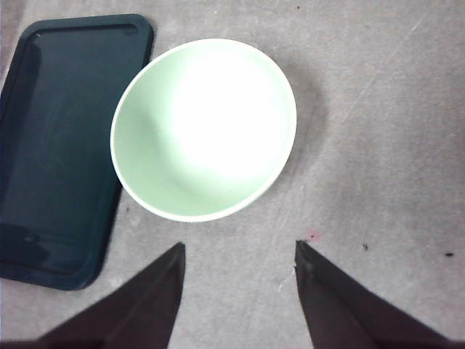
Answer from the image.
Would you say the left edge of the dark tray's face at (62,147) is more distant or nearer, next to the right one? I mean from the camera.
More distant
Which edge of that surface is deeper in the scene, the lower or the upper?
The upper edge
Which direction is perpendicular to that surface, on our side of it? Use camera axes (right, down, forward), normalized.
(-0.24, -0.26, -0.94)
